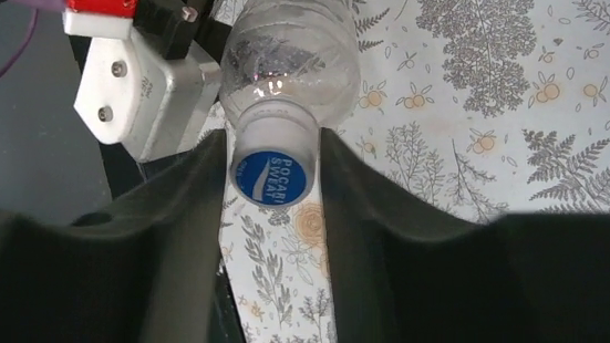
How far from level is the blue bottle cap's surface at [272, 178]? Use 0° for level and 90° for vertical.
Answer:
32°
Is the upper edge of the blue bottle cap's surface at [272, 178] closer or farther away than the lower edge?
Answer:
closer
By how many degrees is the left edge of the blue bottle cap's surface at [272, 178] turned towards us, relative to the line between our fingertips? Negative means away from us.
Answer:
-4
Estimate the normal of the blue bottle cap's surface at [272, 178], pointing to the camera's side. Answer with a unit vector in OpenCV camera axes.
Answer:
x=-0.03, y=0.60, z=-0.80
